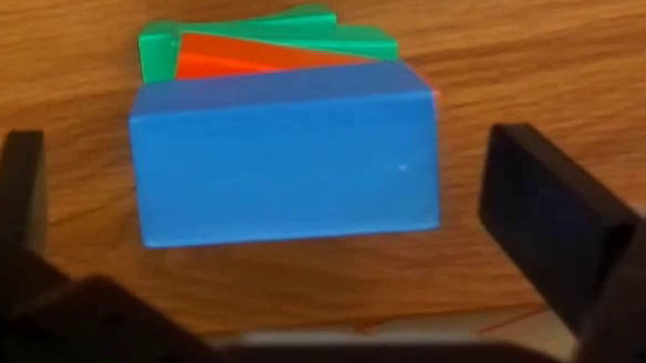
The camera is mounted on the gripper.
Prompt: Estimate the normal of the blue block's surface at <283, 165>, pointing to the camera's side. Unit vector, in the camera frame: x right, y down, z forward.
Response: x=0.17, y=0.37, z=-0.91

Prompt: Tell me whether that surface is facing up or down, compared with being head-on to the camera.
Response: down

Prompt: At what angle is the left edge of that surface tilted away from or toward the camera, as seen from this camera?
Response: toward by 8°

